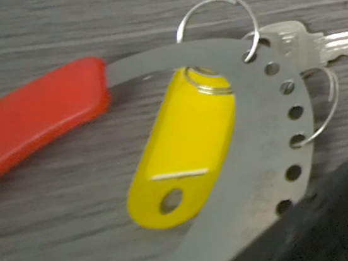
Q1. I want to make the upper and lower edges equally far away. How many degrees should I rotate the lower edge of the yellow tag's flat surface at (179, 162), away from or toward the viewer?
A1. turn it away from the viewer by 16°

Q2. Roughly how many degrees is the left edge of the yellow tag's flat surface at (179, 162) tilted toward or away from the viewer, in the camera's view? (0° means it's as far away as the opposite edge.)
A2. away by 29°

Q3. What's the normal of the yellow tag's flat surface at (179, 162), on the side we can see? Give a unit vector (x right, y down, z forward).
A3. [-0.48, -0.29, -0.83]

